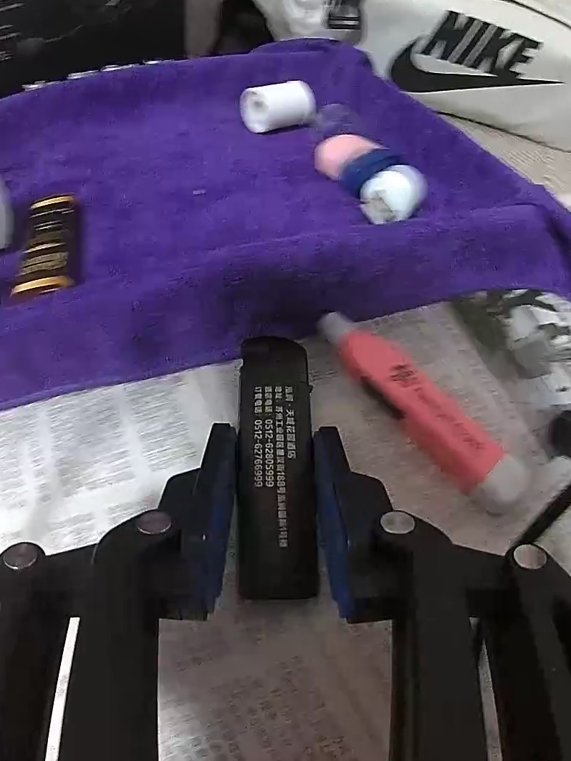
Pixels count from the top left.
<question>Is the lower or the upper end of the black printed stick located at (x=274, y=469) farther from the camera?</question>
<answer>Upper</answer>
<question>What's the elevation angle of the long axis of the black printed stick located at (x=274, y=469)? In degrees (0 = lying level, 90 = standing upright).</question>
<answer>1 degree</answer>
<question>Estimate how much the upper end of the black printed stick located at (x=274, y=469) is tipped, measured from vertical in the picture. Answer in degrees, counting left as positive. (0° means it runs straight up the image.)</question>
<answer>0</answer>
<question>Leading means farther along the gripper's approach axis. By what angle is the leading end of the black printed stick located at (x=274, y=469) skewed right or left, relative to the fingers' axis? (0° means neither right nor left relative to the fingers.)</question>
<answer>1 degree right</answer>
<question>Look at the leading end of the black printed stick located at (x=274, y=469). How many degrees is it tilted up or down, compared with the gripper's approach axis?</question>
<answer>36 degrees up</answer>
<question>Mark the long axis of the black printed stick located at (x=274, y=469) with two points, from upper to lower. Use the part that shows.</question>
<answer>(x=275, y=337) and (x=273, y=600)</answer>
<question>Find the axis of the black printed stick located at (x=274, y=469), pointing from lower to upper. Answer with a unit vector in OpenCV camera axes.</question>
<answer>(-0.01, -0.85, 0.52)</answer>
